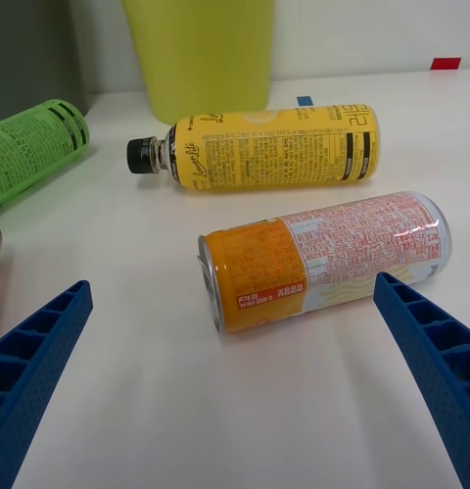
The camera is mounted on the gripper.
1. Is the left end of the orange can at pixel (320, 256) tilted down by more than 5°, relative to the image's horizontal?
yes
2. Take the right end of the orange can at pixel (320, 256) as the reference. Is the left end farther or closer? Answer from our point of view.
closer
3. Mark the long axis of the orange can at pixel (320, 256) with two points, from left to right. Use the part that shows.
(206, 290) and (445, 219)
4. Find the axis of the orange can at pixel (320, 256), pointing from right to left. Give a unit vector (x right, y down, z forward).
(-0.95, 0.26, -0.16)
